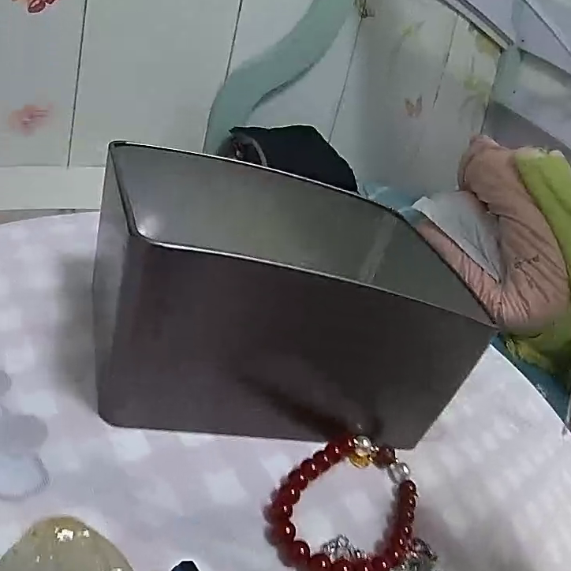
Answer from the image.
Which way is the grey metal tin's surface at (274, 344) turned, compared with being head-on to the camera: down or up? down
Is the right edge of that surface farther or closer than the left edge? farther
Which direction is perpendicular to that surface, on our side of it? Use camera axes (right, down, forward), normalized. [0.31, 0.55, -0.78]
